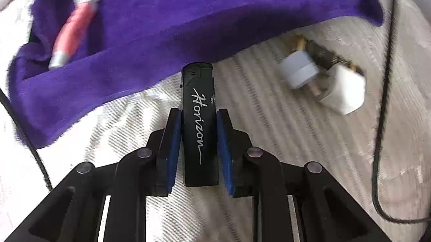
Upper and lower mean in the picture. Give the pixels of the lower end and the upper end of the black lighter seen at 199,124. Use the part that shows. 200,186 and 198,62
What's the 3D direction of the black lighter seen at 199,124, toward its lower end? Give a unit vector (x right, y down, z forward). (0.04, 0.99, -0.15)
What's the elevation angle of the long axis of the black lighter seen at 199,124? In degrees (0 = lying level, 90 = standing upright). 2°
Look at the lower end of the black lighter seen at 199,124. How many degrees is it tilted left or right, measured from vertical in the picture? 1° right
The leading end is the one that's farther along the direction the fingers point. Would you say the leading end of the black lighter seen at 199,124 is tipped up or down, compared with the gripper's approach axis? Up
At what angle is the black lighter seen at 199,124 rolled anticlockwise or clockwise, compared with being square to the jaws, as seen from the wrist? 1° anticlockwise
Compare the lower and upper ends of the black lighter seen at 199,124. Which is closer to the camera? Lower
